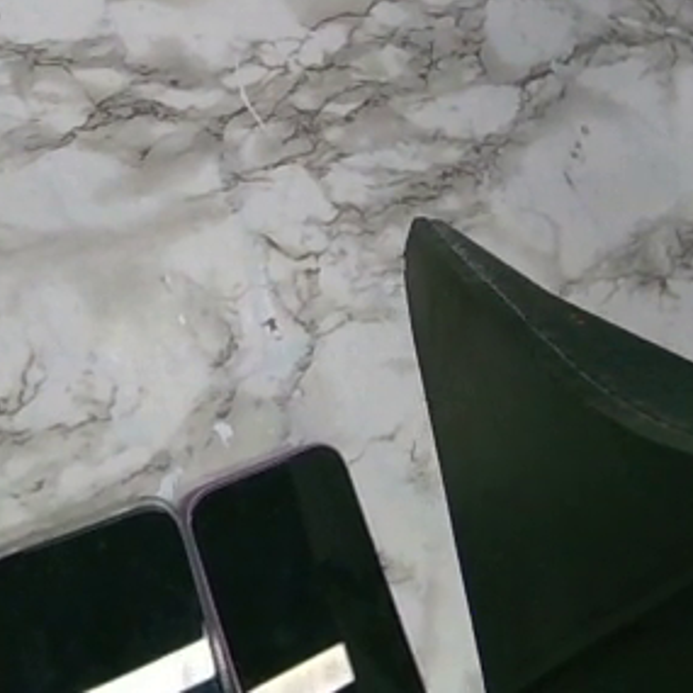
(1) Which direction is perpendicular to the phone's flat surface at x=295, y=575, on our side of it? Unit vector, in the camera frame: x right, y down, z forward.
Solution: (0.55, -0.21, -0.81)
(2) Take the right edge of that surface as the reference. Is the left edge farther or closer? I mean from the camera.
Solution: closer
